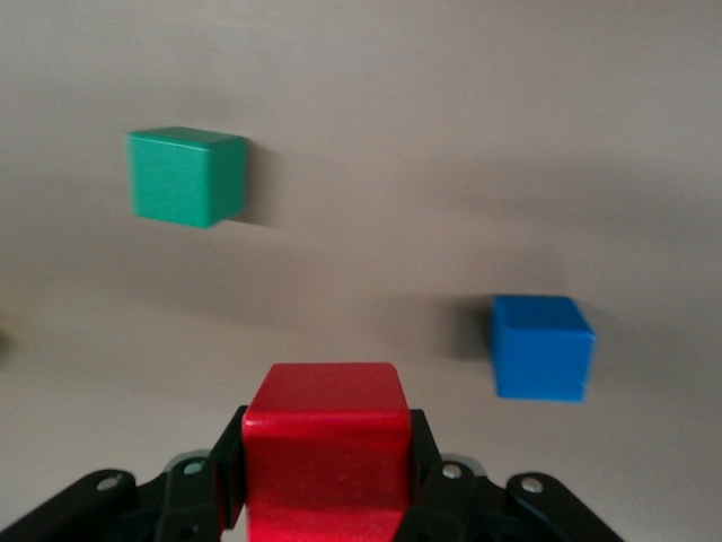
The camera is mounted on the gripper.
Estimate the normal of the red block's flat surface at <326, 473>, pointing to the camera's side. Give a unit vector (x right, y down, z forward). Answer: x=0.02, y=0.11, z=-0.99
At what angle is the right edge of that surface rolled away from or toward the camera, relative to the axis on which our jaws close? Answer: Away by 1 degree
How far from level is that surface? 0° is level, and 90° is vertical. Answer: 18 degrees
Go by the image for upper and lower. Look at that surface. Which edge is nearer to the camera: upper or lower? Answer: Upper
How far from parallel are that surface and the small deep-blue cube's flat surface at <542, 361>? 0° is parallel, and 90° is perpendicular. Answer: 18 degrees
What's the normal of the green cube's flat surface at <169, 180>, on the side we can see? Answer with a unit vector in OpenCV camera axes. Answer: x=-0.15, y=0.37, z=-0.92
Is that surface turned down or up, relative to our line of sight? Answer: Down
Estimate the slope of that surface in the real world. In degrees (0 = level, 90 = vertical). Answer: 1 degree
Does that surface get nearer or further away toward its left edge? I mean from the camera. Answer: Further away
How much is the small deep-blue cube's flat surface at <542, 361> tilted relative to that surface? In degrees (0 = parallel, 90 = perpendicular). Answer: 1 degree
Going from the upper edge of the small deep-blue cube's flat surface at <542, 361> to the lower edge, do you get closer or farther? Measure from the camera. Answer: Farther
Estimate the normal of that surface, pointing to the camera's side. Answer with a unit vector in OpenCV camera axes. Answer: x=-0.16, y=0.35, z=-0.92
